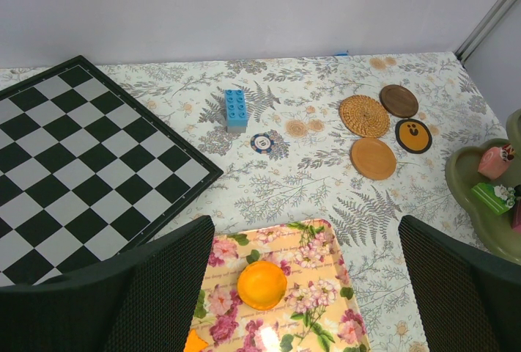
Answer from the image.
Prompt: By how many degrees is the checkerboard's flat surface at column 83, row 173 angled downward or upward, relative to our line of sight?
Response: 30° up

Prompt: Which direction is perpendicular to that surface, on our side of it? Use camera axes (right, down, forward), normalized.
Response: (0.11, -0.47, -0.87)

